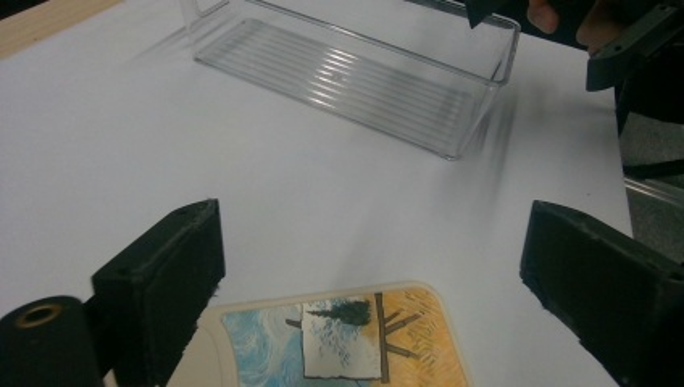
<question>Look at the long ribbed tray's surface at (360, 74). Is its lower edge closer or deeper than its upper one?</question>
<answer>closer</answer>
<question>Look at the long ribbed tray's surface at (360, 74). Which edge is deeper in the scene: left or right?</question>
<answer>the right edge</answer>
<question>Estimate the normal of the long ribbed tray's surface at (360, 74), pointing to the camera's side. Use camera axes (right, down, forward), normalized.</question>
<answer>[0.11, -0.59, -0.80]</answer>
